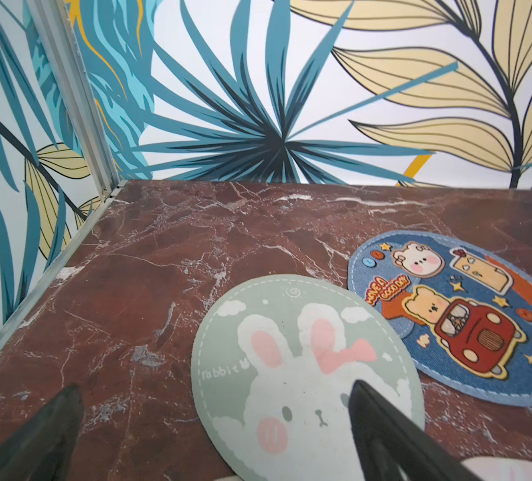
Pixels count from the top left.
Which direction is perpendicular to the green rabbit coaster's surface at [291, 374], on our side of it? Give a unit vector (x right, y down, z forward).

[0.06, -0.76, -0.65]

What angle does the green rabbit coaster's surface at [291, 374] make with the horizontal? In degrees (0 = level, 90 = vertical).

0 degrees

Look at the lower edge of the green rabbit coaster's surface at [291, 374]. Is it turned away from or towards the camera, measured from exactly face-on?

Towards the camera

